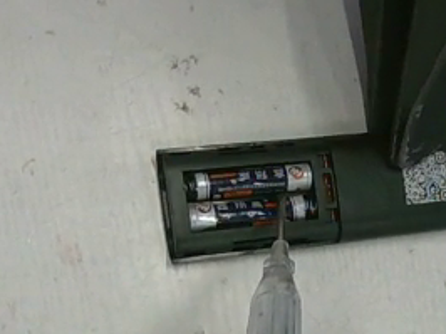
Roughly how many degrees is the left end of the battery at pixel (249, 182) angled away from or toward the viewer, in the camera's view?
13 degrees toward

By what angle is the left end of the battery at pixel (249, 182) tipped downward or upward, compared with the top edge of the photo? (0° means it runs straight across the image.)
6 degrees down

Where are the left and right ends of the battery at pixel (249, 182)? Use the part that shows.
(185, 188) and (313, 176)

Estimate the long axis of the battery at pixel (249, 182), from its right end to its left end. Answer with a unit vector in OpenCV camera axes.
[-0.98, 0.09, -0.20]

